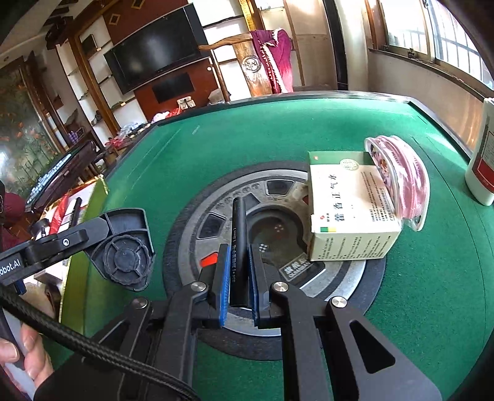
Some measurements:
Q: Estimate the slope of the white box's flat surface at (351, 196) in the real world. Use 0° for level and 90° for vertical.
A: 1°
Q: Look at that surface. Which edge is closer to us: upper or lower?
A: lower
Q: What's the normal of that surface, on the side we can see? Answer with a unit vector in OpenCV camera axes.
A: [-0.23, -0.66, -0.71]
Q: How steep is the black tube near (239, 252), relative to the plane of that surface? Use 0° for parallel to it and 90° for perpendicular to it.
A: 5°
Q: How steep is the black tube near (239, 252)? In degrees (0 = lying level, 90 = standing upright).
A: 4°
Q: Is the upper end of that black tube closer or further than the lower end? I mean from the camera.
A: further
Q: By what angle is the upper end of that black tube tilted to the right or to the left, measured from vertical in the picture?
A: right by 1°
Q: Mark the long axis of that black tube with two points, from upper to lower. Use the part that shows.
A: (240, 197) and (238, 307)
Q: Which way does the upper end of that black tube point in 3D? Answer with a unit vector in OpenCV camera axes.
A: [-0.02, -0.66, 0.75]
